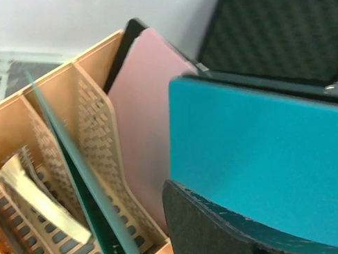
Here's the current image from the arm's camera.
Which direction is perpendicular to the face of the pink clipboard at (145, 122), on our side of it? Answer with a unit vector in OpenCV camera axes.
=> x=-0.47, y=0.49, z=-0.73
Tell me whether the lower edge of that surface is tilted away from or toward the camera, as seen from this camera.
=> Away from the camera.
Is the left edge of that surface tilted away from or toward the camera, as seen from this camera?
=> Away from the camera.
